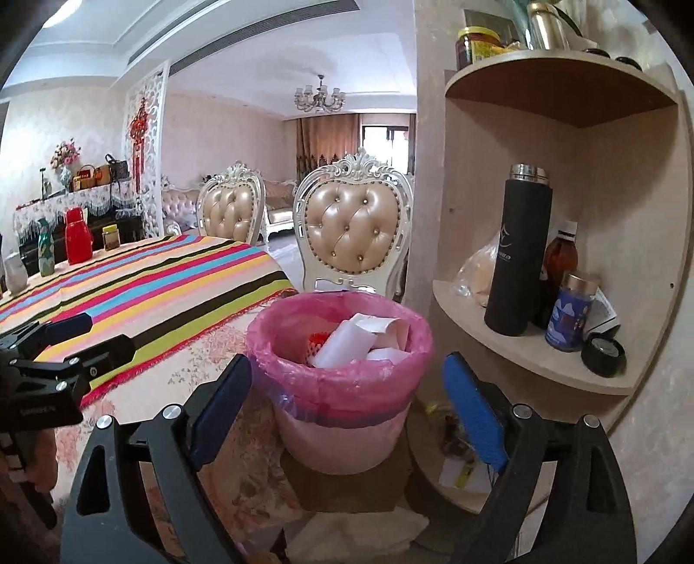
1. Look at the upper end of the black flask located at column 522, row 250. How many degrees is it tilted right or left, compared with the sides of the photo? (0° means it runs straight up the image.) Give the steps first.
Ends: upper column 526, row 164; lower column 506, row 336
Result: 7° right
